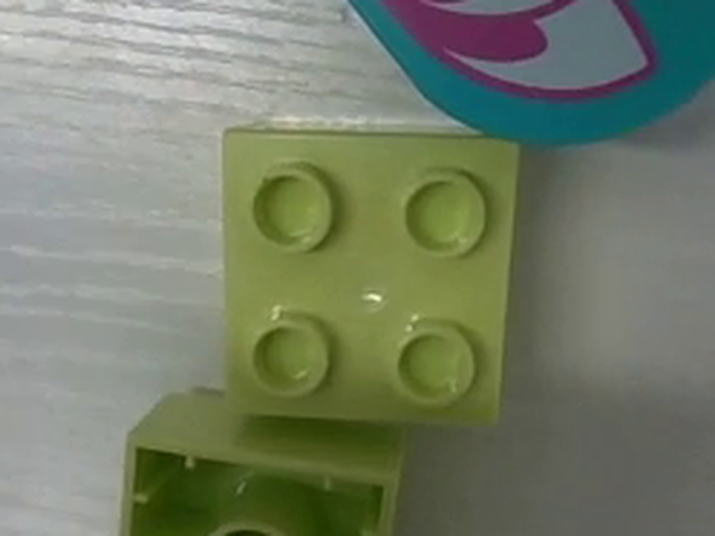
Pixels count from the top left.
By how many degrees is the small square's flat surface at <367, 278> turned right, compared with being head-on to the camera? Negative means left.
-4
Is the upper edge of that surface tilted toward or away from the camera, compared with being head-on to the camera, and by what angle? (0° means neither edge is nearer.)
10° toward the camera
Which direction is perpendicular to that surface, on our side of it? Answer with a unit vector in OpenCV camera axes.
[-0.07, 0.17, -0.98]
